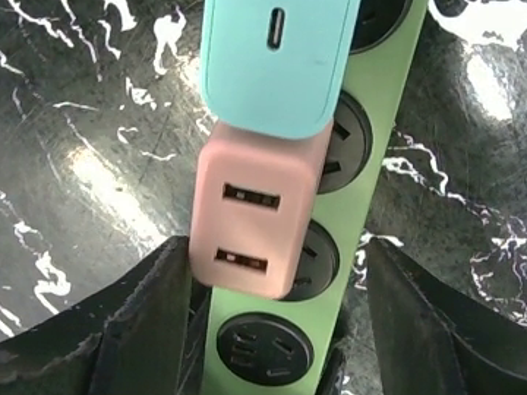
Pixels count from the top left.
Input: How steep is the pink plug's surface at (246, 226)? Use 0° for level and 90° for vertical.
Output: 4 degrees.
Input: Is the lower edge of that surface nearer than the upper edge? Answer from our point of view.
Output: No.
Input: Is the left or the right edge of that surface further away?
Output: Left.
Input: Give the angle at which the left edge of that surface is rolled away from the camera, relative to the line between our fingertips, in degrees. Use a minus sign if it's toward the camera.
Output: 11
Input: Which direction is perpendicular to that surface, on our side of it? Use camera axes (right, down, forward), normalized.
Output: x=-0.22, y=0.47, z=-0.86
